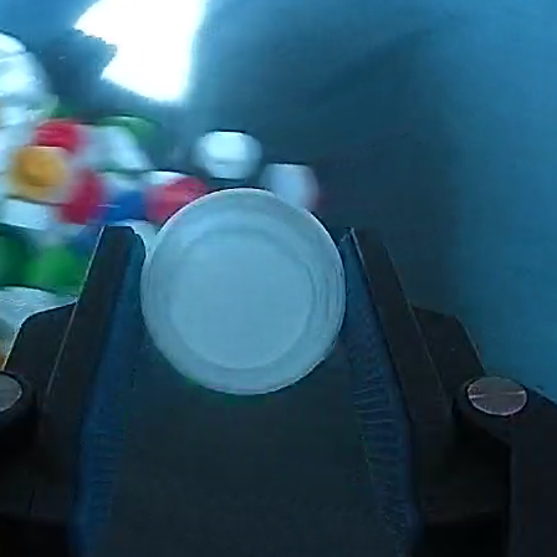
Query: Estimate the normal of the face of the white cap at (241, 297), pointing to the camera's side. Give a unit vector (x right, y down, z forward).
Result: (0.10, -0.16, -0.98)
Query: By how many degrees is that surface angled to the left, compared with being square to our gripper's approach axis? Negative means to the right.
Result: -2
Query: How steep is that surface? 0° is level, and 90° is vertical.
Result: 25°
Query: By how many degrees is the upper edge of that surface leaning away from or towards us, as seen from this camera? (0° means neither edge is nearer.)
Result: away by 8°
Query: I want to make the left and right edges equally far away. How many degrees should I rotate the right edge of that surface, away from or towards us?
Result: turn it towards us by 3°
